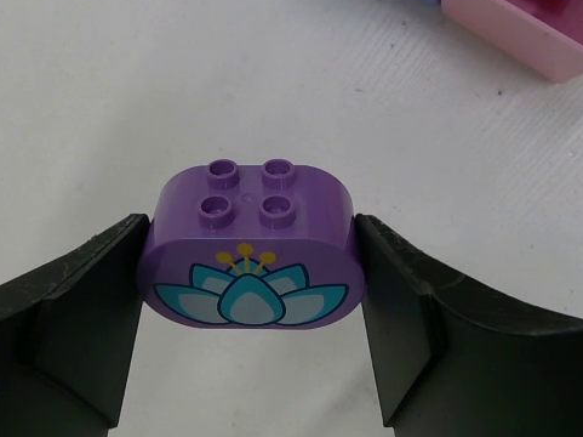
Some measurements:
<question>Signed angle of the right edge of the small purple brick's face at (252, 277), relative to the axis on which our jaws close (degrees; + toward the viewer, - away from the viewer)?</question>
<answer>2</answer>
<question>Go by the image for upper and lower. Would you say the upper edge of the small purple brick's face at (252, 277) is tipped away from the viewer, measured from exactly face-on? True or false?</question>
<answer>false</answer>
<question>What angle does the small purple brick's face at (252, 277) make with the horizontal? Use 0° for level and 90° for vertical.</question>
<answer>37°</answer>
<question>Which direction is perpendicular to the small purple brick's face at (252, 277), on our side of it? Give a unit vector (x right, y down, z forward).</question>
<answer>[0.01, 0.65, -0.76]</answer>
